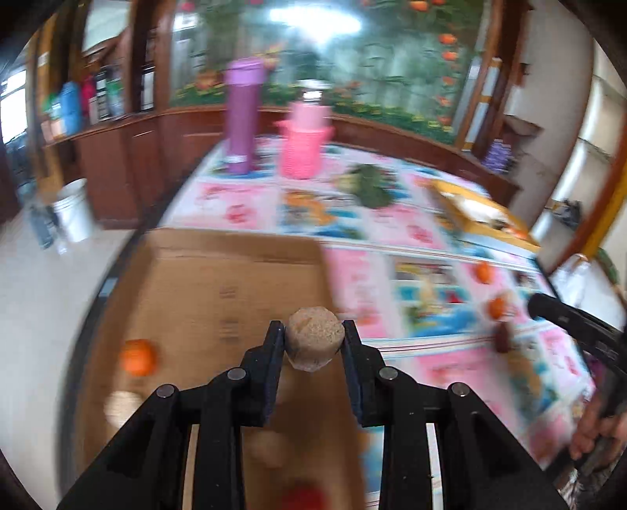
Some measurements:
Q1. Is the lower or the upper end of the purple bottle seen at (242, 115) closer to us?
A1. Upper

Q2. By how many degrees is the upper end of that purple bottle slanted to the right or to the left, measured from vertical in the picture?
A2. 6 deg right

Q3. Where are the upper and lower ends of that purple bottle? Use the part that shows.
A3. (250, 57) and (239, 174)

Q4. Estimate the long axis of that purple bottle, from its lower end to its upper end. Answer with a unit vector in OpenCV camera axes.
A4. [0.19, -0.72, -0.67]

